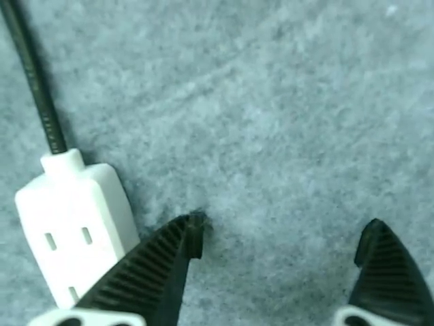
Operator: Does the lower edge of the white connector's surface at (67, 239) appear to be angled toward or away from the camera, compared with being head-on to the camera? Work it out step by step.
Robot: Normal (right, down, forward): (-0.03, 0.37, -0.93)
Result: away from the camera
